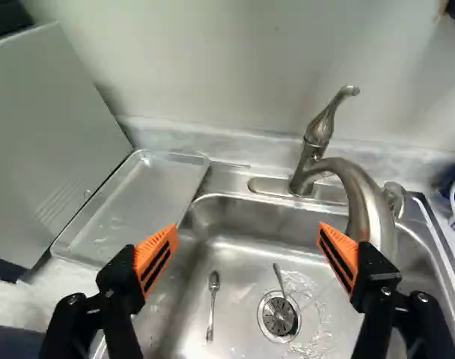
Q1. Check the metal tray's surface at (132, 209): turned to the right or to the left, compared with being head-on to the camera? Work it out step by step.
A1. Normal (right, down, forward): [-0.09, -0.66, -0.74]
Result: Left.

